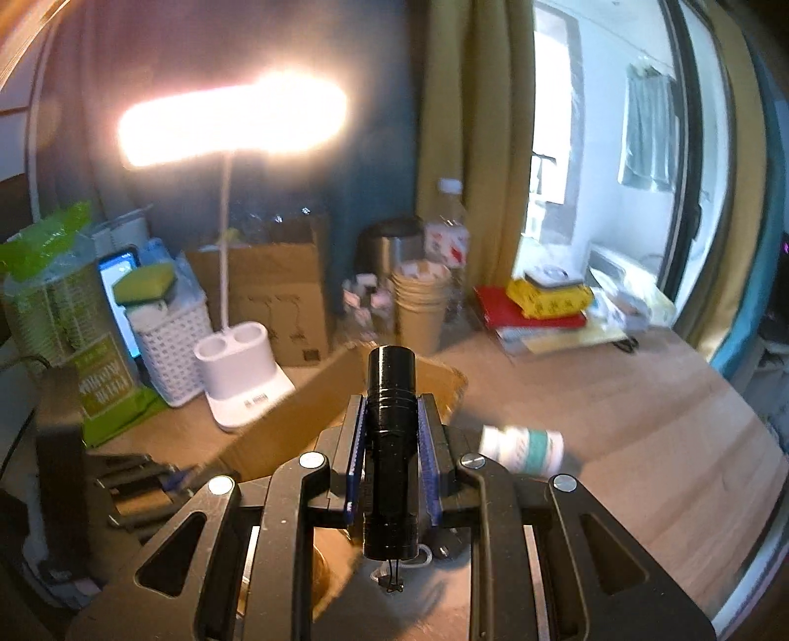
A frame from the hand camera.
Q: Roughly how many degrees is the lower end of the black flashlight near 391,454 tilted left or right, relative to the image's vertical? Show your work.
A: Ends: lower 391,560; upper 390,345
Result: 0°.
